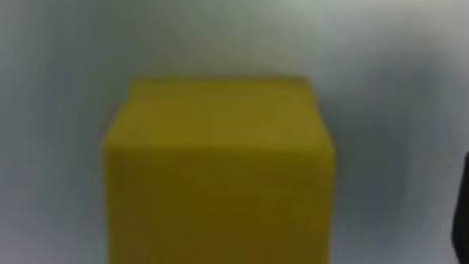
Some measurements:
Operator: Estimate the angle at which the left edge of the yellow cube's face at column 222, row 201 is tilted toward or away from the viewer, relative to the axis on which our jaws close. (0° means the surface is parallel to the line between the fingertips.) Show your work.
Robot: Normal (right, down, forward): x=-0.05, y=0.41, z=-0.91
Line between the fingertips: x=1.00, y=-0.01, z=0.06
Result: away by 6°
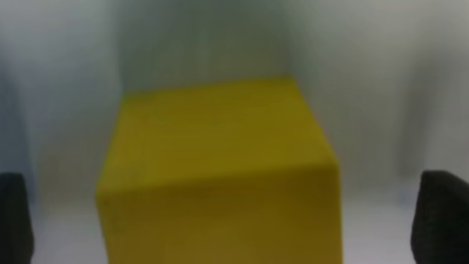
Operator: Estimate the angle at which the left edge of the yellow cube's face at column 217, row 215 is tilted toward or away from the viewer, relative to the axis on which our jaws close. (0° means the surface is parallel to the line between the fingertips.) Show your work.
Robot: Normal (right, down, forward): x=0.10, y=0.39, z=-0.91
Line between the fingertips: x=1.00, y=-0.01, z=0.04
Result: toward by 3°
